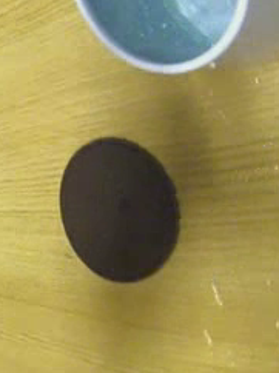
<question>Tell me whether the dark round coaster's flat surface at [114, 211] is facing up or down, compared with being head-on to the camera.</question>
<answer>down</answer>
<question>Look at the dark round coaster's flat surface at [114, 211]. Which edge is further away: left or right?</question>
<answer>the left edge</answer>
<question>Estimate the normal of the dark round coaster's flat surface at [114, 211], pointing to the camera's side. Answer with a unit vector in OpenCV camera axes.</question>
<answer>[-0.51, 0.23, -0.83]</answer>
